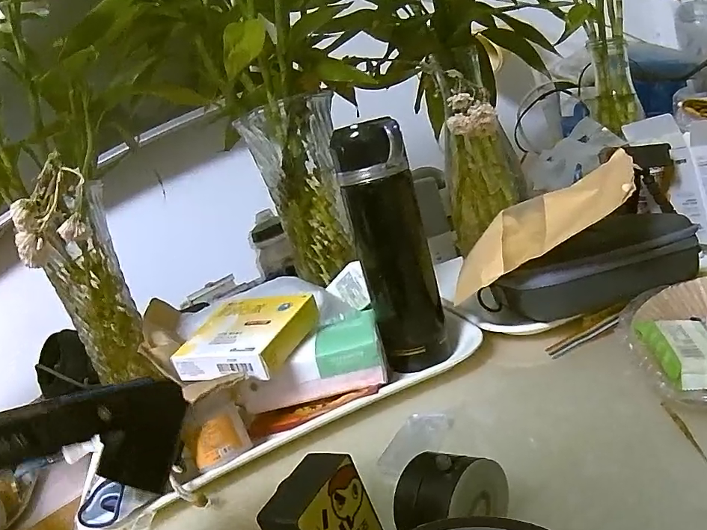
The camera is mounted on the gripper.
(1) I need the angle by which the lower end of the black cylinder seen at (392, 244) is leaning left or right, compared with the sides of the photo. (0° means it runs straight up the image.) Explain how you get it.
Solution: Ends: lower (423, 369); upper (362, 121)
Result: 14 degrees right
